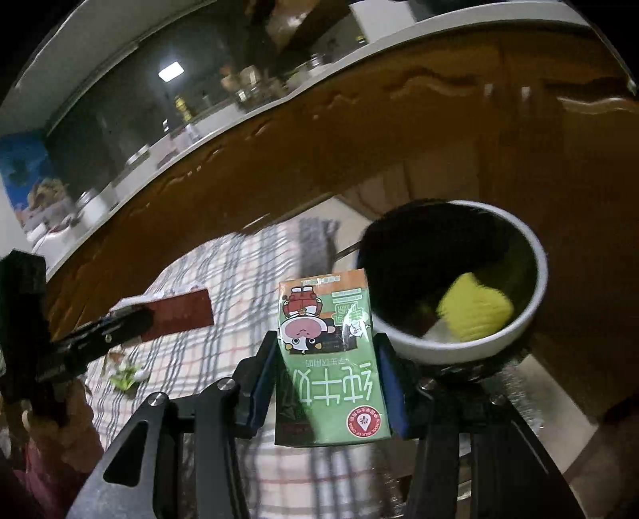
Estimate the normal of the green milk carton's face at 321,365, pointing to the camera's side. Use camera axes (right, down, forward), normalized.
(-0.18, -0.58, -0.79)
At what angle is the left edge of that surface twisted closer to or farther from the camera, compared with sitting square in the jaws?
10 degrees farther
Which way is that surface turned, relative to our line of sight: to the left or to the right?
Left
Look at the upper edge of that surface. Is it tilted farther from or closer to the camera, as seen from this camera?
Farther
